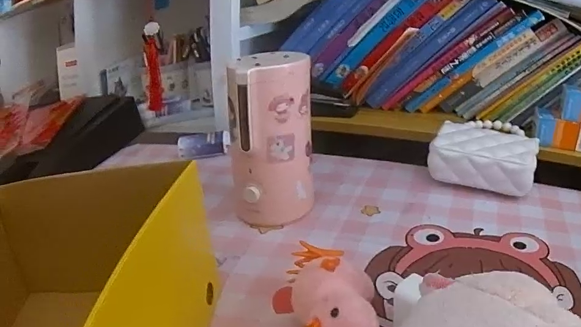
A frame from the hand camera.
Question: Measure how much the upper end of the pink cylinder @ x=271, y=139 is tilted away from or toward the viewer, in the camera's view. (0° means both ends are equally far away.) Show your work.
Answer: Ends: upper x=269, y=52; lower x=278, y=226
Axis, lower to upper (right, down, forward): [-0.07, -0.92, -0.38]
Result: 20 degrees toward the viewer

